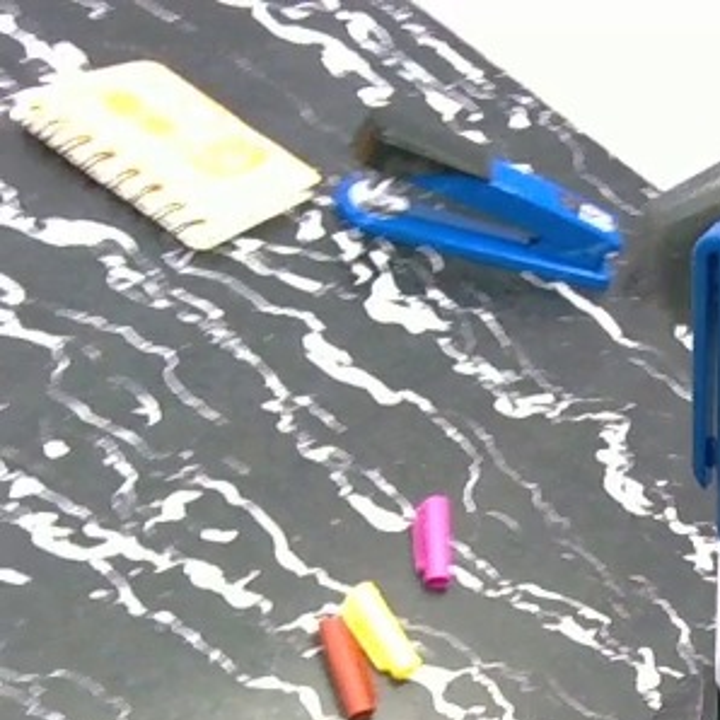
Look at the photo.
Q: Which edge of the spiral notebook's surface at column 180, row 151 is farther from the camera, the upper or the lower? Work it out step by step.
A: Normal (right, down, forward): [0.18, -0.67, -0.72]
Result: Upper
